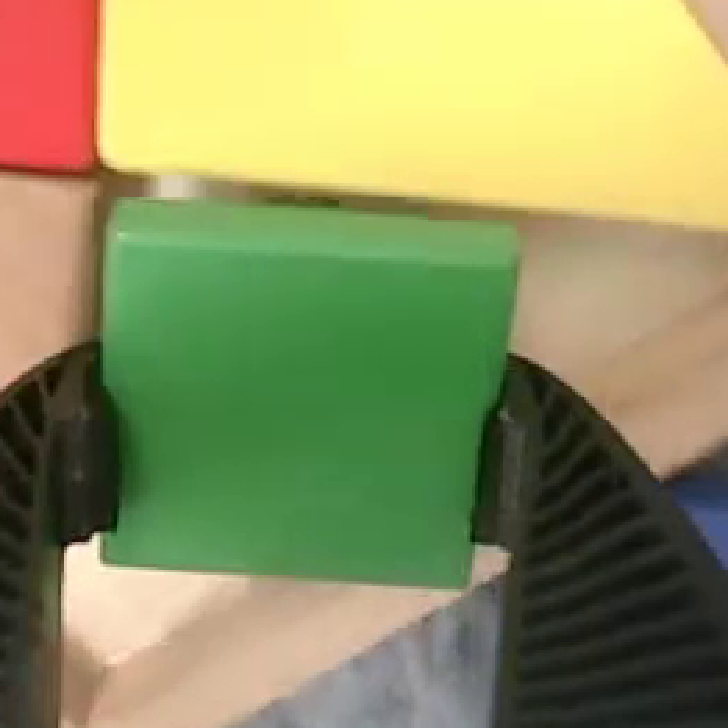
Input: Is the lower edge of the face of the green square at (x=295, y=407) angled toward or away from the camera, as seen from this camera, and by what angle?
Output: 32° away
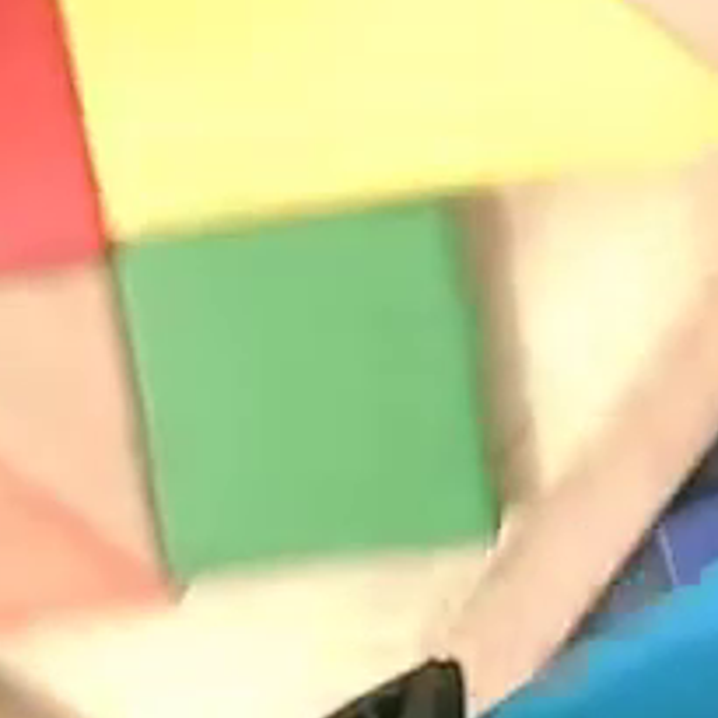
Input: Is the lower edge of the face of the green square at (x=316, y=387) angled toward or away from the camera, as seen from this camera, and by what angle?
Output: 9° away
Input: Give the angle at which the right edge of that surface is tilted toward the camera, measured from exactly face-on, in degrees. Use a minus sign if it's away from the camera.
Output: 8
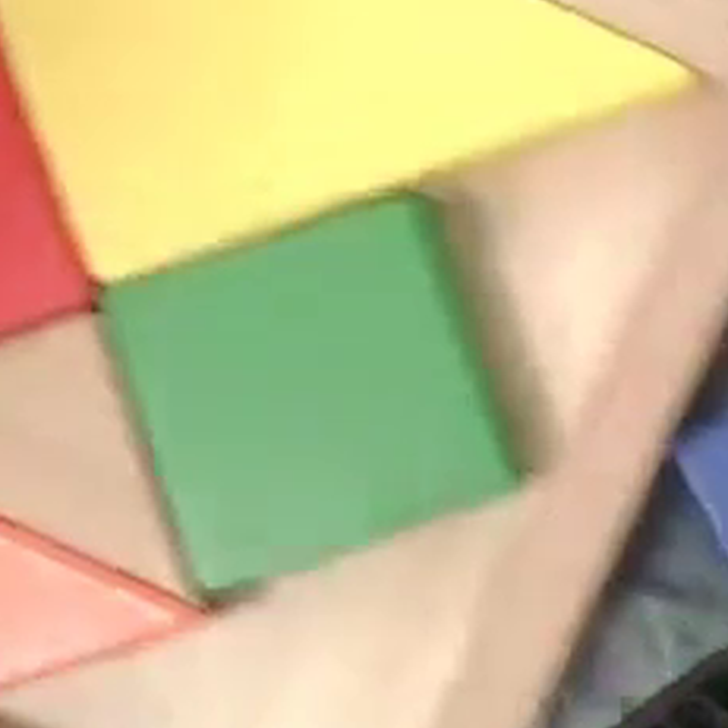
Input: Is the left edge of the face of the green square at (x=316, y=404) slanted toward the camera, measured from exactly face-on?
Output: no
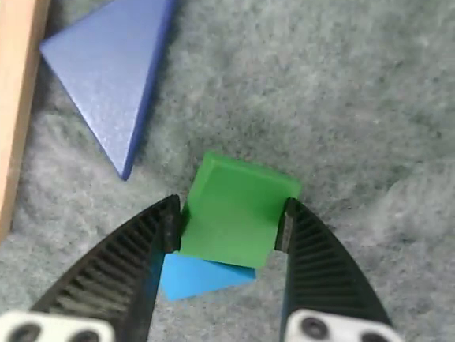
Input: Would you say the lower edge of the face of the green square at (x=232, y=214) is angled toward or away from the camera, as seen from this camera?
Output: away
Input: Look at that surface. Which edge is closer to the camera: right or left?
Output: left
